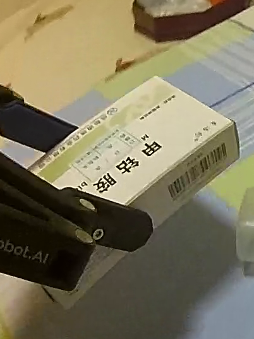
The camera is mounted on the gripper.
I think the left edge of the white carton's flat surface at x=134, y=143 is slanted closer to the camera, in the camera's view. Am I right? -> No.
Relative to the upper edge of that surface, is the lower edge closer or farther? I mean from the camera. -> Closer.
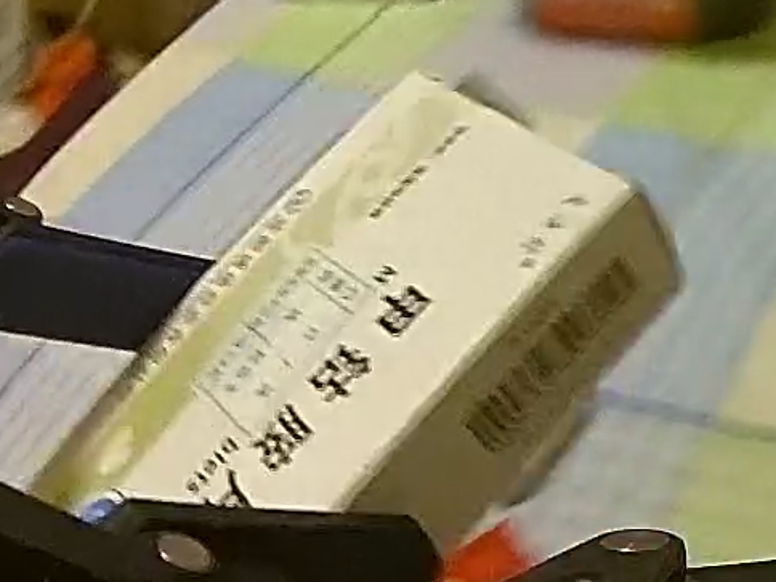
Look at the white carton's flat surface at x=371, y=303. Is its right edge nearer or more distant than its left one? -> Nearer.
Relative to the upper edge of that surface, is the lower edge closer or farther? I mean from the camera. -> Closer.
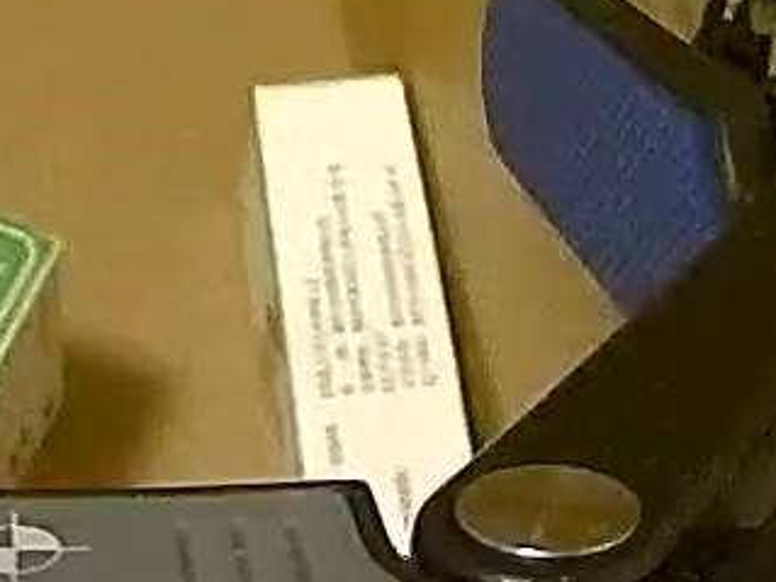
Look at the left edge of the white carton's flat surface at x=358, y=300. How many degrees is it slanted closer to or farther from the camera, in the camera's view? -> Closer to the camera by 4°.
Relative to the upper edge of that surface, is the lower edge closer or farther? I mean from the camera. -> Closer.
